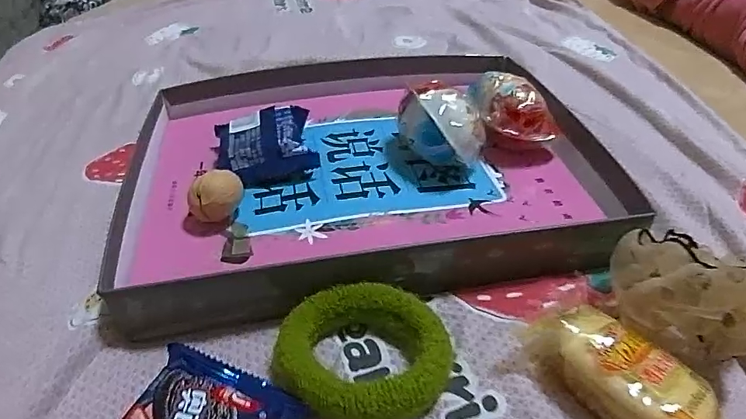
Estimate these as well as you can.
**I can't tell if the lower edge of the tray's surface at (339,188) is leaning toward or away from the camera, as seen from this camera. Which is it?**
toward

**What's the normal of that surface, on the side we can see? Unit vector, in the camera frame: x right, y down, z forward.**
[0.00, -0.76, -0.64]

